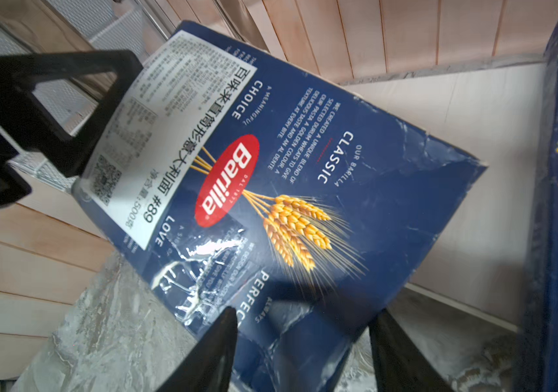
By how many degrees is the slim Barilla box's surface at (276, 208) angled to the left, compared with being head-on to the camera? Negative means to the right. 18
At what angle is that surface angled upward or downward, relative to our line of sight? up by 12°
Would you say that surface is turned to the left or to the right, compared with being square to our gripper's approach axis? left
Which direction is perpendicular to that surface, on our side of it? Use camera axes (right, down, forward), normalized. [-0.30, -0.25, -0.92]
